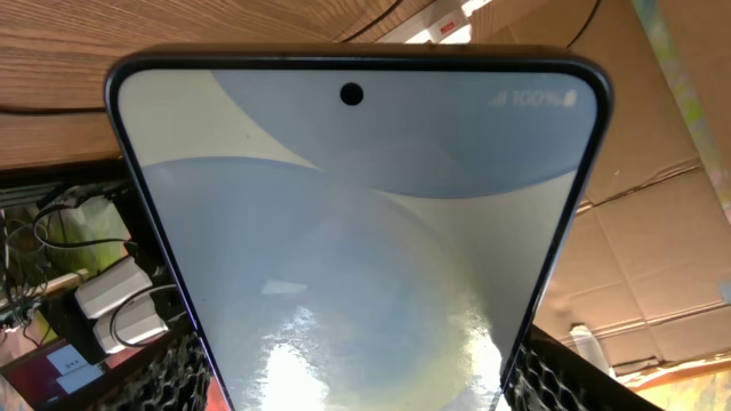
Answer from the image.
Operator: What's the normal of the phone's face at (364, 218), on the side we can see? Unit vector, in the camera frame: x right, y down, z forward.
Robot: x=-0.02, y=0.55, z=-0.83
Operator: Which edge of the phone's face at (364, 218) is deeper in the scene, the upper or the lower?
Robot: the lower edge
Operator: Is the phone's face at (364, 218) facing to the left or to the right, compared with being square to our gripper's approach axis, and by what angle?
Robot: 1 degree to the left
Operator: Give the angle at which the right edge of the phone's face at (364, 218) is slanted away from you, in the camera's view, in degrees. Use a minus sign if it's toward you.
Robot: -2
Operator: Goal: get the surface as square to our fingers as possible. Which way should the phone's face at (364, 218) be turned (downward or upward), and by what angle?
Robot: turn it 7 degrees upward
